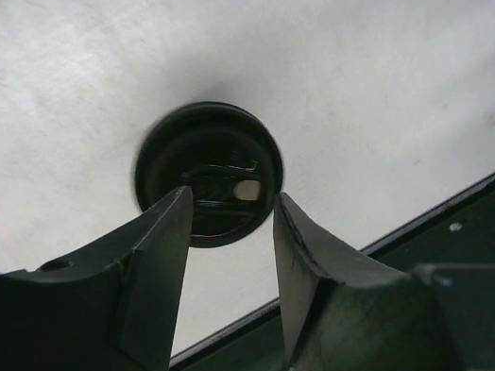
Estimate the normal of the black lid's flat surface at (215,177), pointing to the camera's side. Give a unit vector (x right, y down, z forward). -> [0.20, 0.34, -0.92]
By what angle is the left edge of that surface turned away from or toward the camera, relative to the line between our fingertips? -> 12 deg toward the camera
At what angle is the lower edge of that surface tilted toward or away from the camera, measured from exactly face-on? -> 19 deg away from the camera
